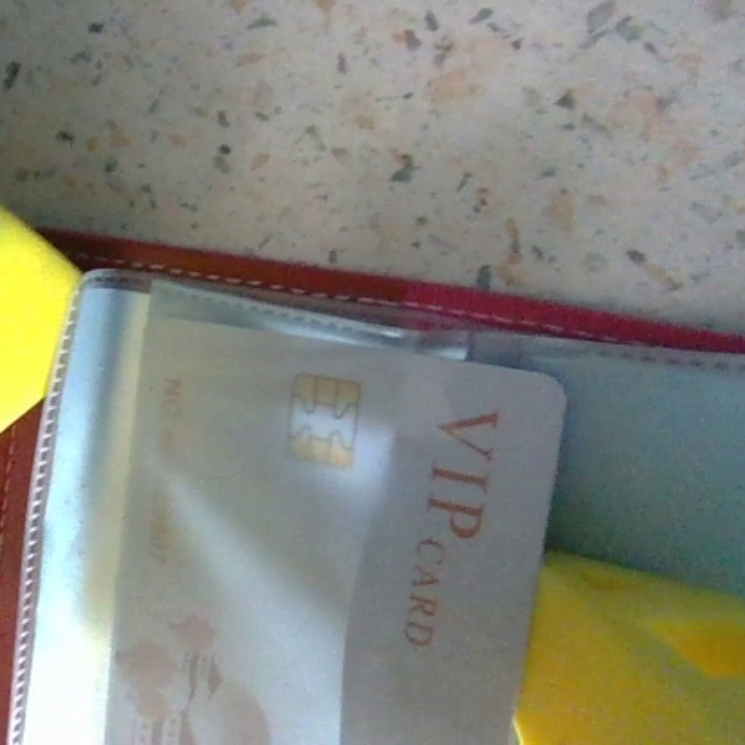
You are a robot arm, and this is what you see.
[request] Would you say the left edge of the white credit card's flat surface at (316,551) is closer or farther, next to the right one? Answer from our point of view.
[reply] farther
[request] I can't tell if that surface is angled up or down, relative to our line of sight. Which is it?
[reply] down
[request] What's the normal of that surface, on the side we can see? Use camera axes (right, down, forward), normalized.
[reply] x=-0.15, y=0.09, z=-0.98
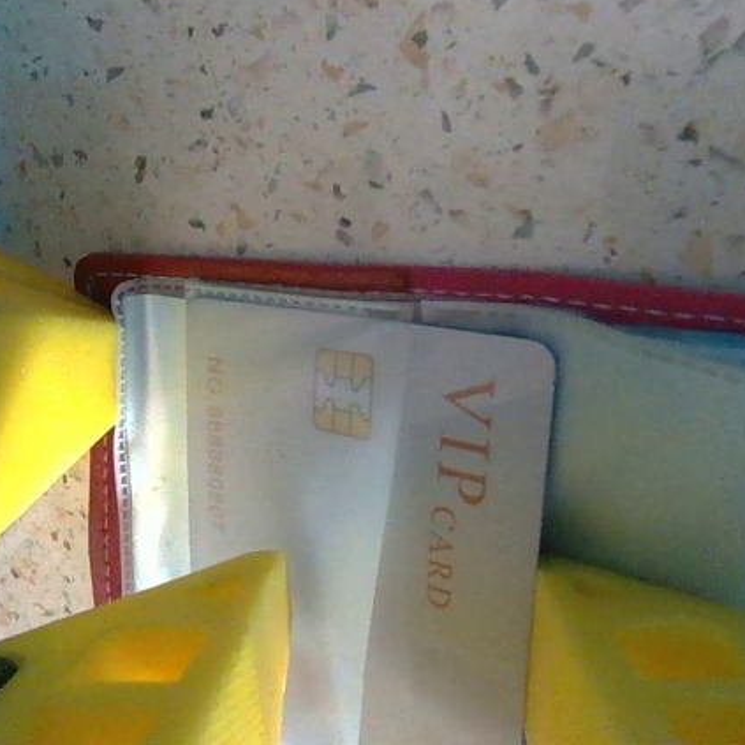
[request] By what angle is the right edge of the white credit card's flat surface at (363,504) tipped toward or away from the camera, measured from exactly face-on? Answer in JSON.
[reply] {"direction": "toward", "degrees": 30}
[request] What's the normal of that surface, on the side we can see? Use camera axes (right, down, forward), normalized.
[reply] x=-0.46, y=0.17, z=-0.87
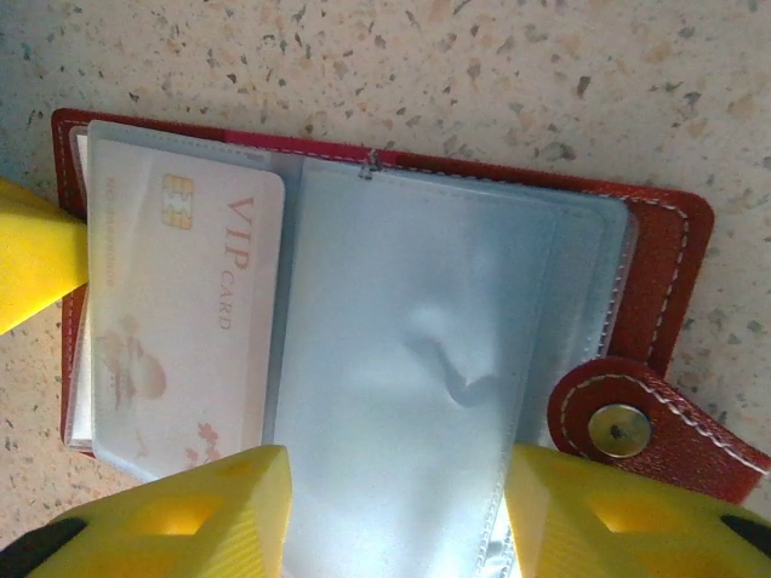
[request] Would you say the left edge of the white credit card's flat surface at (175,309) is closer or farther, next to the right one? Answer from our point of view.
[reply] farther
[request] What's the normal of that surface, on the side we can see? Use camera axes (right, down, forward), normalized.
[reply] x=-0.39, y=0.20, z=-0.90
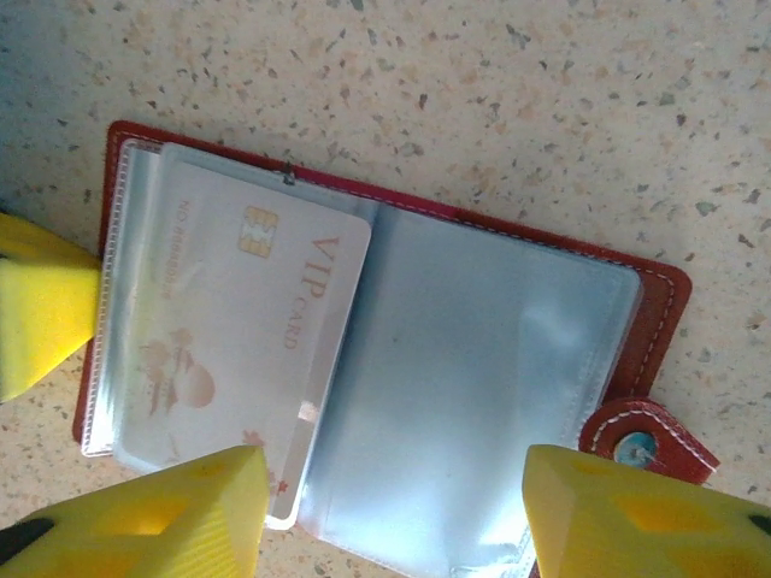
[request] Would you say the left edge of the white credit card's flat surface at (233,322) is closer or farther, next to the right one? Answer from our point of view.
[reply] farther
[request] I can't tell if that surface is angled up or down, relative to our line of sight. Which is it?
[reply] down
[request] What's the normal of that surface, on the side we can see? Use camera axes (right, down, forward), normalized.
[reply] x=-0.22, y=0.16, z=-0.96
